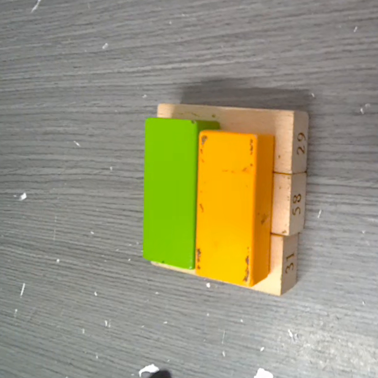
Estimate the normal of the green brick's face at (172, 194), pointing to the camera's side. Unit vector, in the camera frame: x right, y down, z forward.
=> [-0.68, 0.10, -0.73]
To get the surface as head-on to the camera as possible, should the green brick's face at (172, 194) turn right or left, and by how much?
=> turn it 45° right
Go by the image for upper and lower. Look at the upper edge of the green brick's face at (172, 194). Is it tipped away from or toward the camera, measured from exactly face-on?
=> toward
